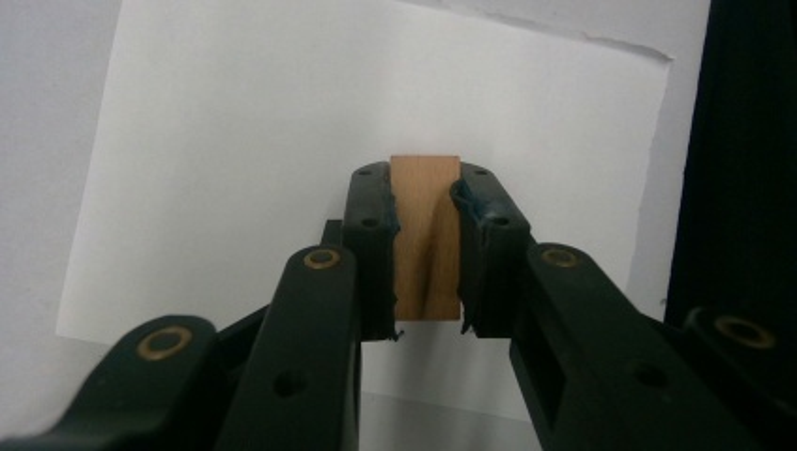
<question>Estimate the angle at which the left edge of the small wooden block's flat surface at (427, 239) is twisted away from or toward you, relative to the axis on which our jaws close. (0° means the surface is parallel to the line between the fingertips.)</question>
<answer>away by 1 deg</answer>
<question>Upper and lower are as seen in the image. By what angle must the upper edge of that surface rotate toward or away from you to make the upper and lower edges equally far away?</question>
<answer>turn it away from me by 5 deg</answer>
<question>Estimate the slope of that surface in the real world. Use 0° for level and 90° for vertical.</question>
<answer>4 deg</answer>
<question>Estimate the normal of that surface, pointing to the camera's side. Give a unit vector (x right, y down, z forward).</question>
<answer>x=-0.01, y=0.06, z=-1.00</answer>
